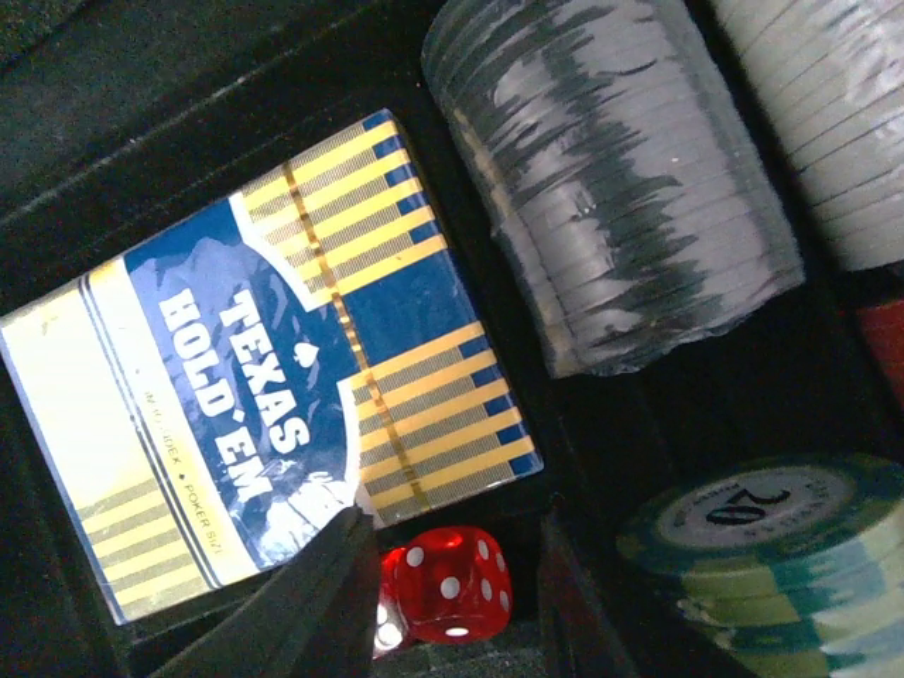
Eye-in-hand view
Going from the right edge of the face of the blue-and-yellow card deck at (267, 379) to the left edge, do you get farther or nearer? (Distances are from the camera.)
Farther.
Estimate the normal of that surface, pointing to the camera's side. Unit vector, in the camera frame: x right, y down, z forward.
x=-0.19, y=0.08, z=-0.98
